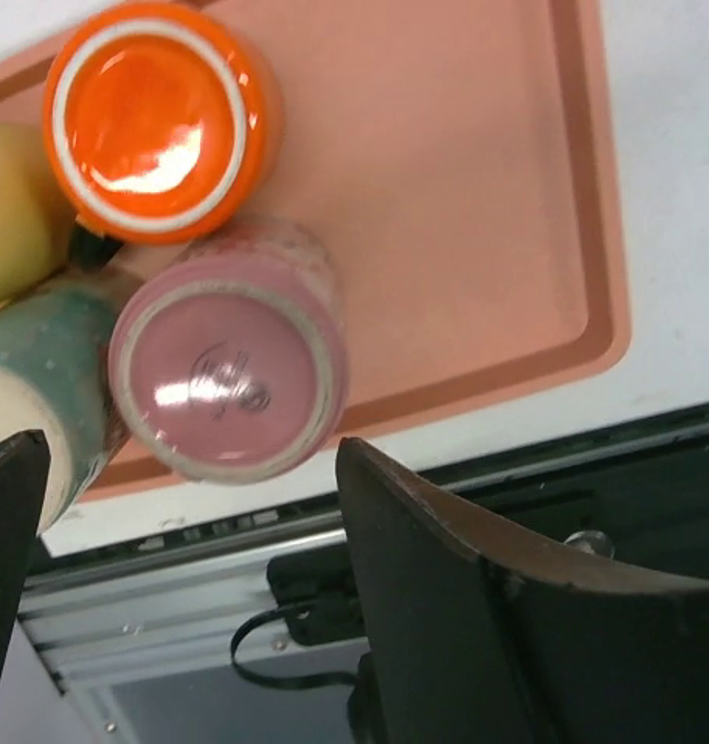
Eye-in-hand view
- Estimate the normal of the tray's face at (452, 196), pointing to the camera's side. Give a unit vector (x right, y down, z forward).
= (0.05, 0.34, -0.94)
